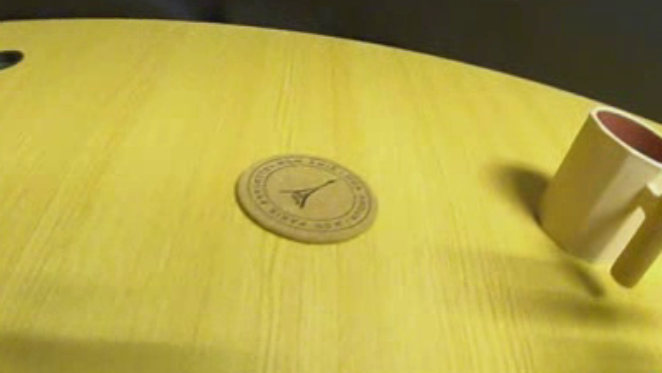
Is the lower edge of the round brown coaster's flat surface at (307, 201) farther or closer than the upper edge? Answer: closer
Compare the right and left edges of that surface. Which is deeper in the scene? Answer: the right edge
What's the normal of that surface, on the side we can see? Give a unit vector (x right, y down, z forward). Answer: (0.23, -0.79, -0.57)
